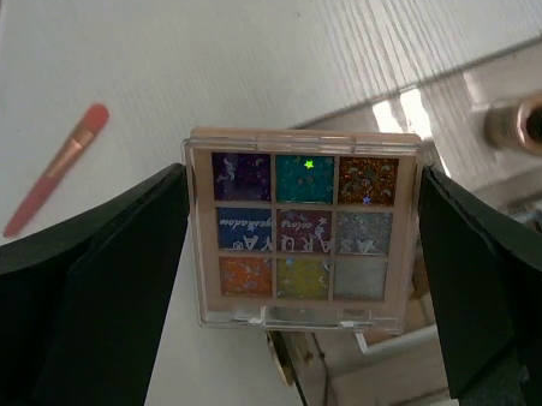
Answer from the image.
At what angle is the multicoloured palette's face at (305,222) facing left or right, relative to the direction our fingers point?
0 deg
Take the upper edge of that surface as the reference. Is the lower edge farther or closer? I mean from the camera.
Farther
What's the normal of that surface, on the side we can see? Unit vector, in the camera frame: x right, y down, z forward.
[-0.10, 0.53, -0.84]
